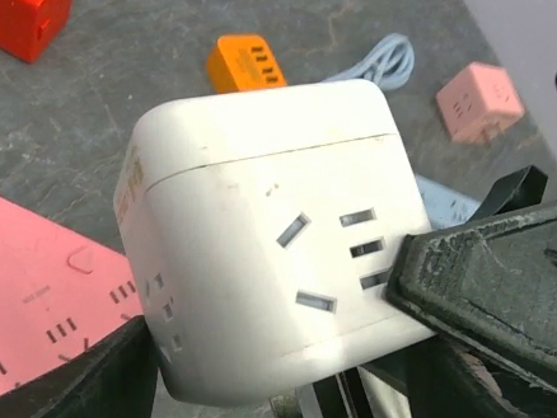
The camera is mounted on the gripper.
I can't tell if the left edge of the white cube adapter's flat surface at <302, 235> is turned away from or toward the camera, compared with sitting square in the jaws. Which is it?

Toward the camera.

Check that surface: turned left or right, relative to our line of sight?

Right.

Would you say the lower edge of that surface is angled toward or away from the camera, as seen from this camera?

Toward the camera.

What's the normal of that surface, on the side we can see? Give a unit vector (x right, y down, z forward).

[0.29, -0.27, -0.92]

